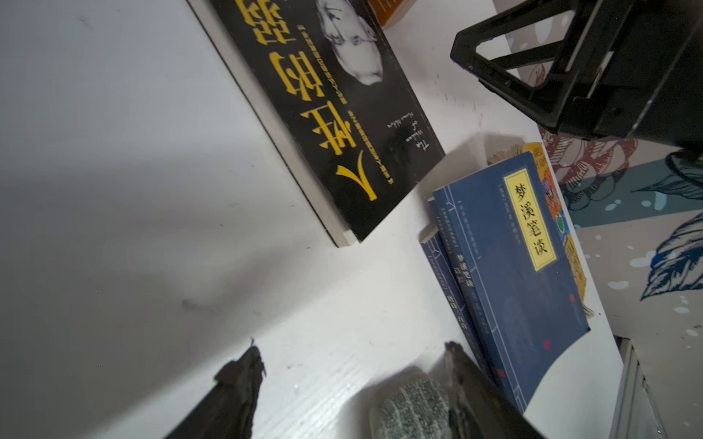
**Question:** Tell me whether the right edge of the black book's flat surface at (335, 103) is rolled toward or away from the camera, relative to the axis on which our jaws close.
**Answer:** Away

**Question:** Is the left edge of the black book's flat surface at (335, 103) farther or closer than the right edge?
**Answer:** Closer

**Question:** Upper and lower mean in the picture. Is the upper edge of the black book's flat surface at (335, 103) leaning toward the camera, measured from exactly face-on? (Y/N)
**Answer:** N

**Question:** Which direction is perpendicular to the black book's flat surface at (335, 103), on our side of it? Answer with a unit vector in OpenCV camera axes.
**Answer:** (0.57, -0.27, -0.78)

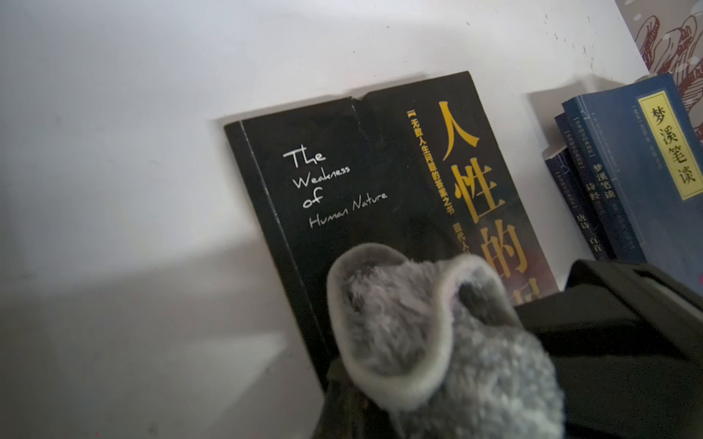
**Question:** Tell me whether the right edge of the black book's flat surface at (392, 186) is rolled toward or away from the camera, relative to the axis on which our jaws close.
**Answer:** Away

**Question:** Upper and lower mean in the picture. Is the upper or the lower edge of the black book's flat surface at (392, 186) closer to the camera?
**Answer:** Lower

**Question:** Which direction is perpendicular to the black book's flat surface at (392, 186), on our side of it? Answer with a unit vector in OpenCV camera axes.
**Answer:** (0.36, -0.18, -0.91)

